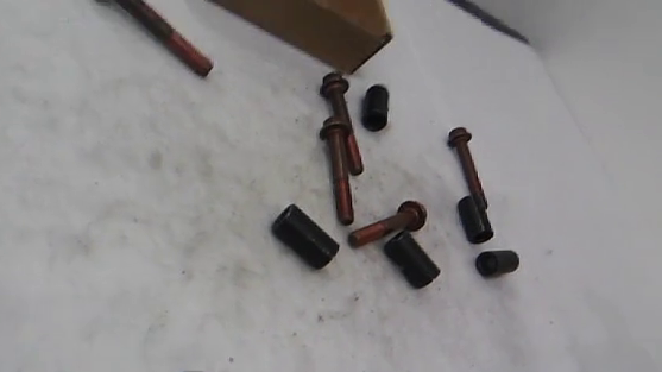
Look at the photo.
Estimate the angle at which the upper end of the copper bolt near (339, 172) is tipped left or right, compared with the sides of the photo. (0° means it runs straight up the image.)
8° left

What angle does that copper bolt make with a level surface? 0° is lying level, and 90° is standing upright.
4°

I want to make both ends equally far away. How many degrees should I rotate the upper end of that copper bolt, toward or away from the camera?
turn it 36° toward the camera

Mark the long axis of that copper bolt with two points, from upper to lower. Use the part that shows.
(332, 117) and (347, 225)

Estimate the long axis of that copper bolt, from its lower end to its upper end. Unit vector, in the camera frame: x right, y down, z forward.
(-0.11, -0.82, 0.57)

